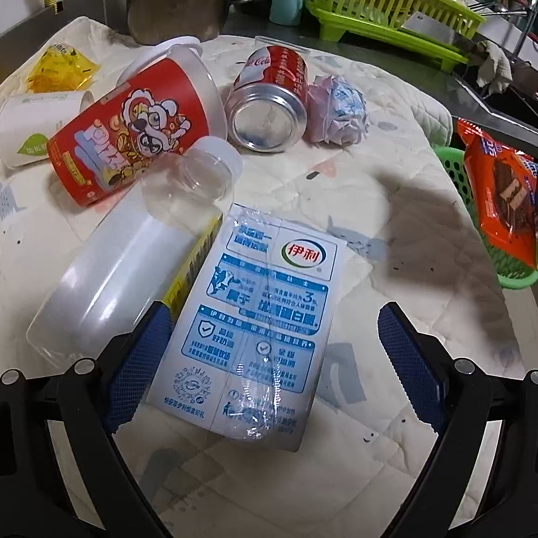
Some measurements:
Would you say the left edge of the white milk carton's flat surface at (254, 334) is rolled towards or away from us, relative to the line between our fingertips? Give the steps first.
Normal (right, down, forward): x=0.14, y=-0.46, z=-0.88
Line between the fingertips: x=1.00, y=0.01, z=-0.01
Result: towards

